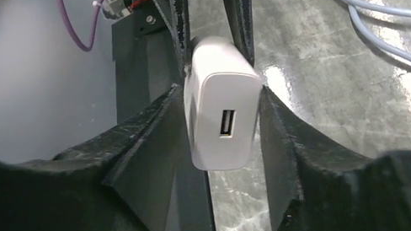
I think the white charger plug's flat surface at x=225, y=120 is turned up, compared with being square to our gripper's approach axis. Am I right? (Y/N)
Y
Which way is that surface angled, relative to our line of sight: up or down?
Down
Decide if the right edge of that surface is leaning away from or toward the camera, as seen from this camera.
Away
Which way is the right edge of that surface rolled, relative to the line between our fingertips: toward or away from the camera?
Away
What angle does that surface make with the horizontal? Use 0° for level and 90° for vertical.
57 deg
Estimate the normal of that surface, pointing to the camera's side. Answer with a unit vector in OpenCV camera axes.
(0.08, 0.54, -0.84)
